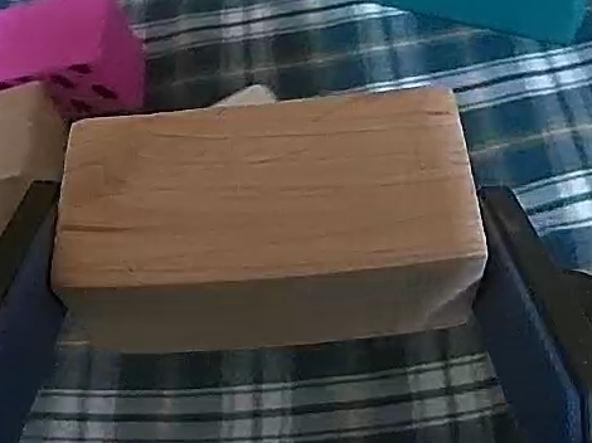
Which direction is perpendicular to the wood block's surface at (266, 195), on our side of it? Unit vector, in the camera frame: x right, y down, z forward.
x=-0.05, y=-0.44, z=-0.90
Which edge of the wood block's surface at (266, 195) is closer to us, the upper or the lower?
Lower
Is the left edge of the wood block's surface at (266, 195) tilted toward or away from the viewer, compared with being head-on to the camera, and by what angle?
Away by 5°
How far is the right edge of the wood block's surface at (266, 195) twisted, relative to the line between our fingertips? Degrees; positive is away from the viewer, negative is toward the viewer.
-5
